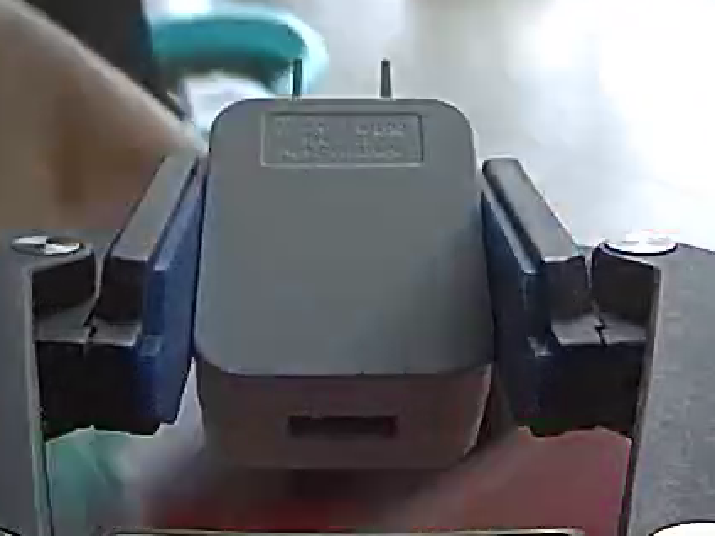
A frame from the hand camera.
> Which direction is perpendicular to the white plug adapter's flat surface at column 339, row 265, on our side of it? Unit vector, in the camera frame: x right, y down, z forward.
x=-0.01, y=-0.55, z=-0.84
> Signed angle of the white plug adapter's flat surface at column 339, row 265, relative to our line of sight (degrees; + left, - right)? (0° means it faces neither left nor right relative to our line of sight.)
1
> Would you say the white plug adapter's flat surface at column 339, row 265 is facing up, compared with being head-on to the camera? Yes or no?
Yes.
